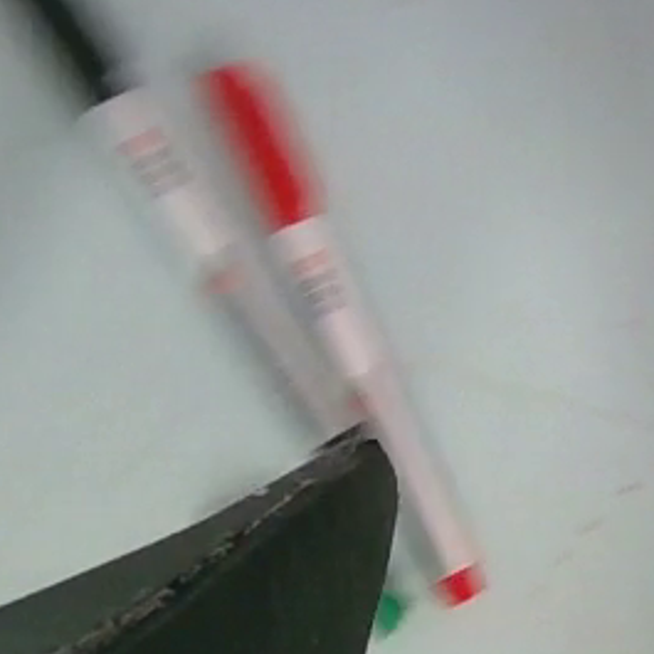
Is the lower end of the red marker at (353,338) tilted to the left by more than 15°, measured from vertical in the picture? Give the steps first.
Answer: Ends: lower (478,594); upper (222,65)
Result: no
